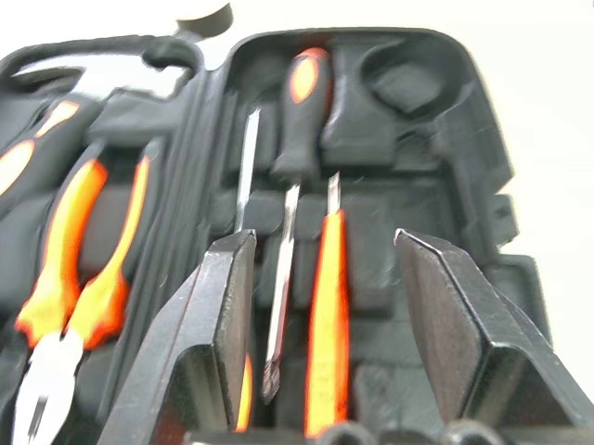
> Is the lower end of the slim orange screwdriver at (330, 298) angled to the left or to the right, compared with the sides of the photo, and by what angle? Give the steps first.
Ends: lower (325, 438); upper (335, 173)
Result: 2° to the left
